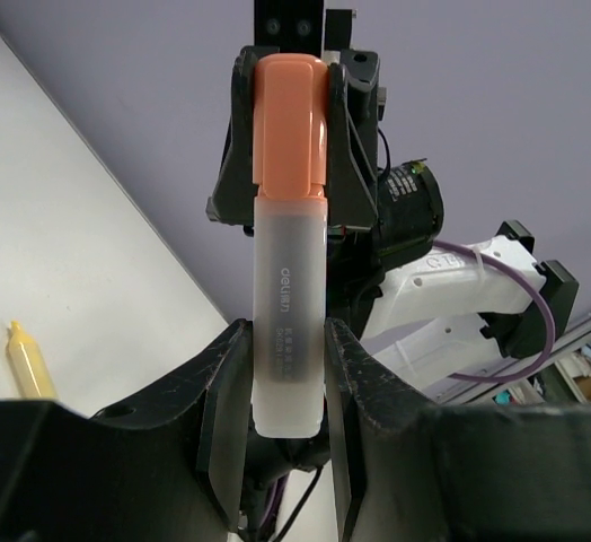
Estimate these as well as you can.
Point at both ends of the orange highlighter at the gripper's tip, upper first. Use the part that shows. x=292, y=54 and x=287, y=437
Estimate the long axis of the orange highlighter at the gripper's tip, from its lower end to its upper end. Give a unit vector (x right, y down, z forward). (0.01, -0.99, -0.11)
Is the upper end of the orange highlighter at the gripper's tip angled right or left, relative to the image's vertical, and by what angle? 1° right
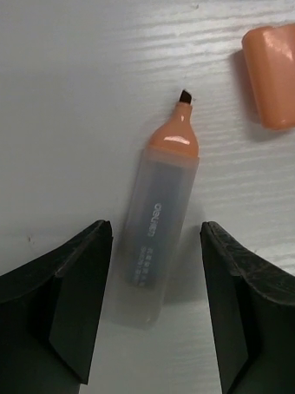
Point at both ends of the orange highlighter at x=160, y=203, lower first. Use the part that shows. x=135, y=319 and x=185, y=90
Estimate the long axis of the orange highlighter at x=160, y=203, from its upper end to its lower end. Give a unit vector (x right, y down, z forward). (-0.20, 0.96, 0.18)
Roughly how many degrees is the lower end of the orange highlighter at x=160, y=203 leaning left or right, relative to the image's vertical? 12° left
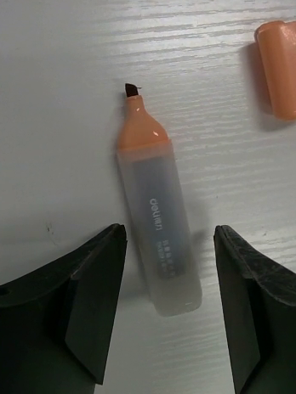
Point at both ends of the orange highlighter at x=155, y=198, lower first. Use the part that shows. x=179, y=313 and x=130, y=83
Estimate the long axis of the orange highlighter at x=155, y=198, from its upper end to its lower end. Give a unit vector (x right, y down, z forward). (0.21, 0.96, 0.18)
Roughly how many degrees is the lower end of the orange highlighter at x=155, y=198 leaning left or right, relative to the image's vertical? 12° right
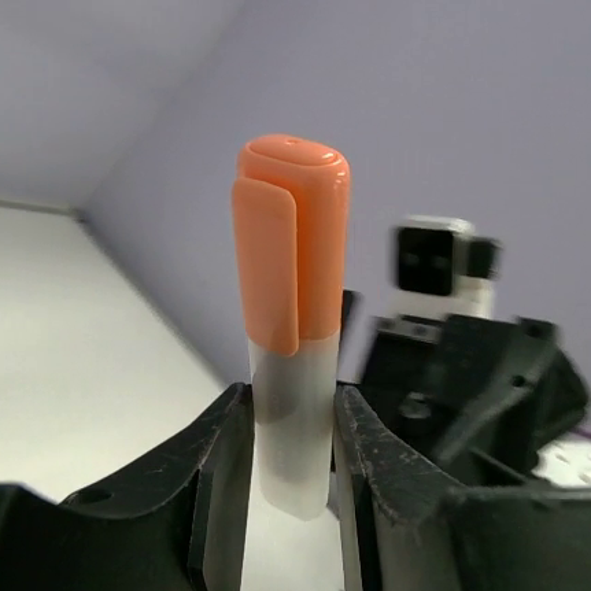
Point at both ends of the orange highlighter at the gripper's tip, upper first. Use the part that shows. x=291, y=135 and x=293, y=519
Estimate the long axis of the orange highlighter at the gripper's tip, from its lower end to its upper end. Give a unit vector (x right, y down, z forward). (0.00, -0.83, -0.56)
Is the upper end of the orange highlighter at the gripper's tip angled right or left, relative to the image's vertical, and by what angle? 0°
